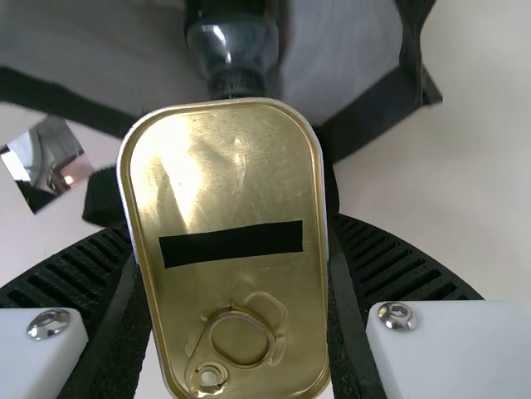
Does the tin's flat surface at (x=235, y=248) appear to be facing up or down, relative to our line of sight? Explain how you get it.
Normal (right, down, forward): x=0.06, y=0.11, z=-0.99
Result: Down.
